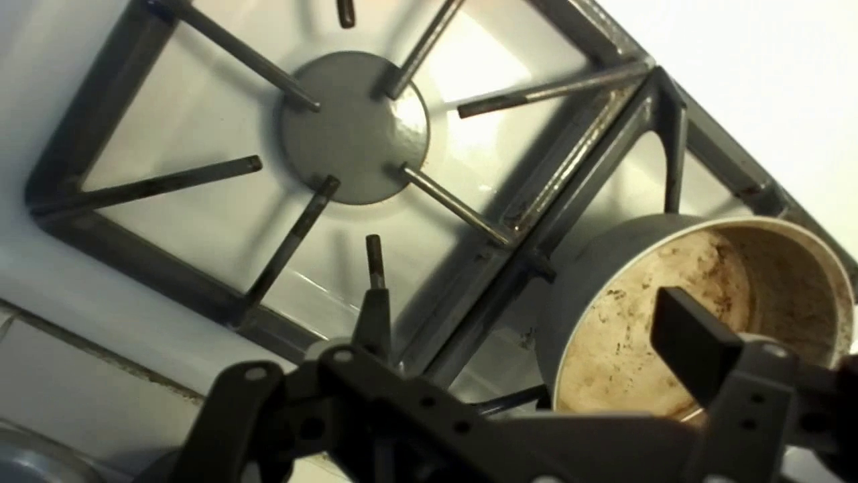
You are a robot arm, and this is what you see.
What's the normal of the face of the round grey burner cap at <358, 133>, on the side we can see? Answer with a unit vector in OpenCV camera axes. (0.13, 0.26, -0.96)
